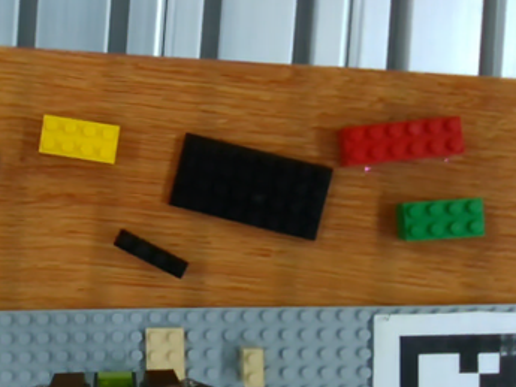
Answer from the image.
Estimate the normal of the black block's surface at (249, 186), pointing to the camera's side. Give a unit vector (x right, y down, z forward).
x=0.15, y=-0.02, z=-0.99

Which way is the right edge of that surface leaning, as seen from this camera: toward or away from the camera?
Away.

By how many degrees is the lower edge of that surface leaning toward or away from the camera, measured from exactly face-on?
2 degrees toward.

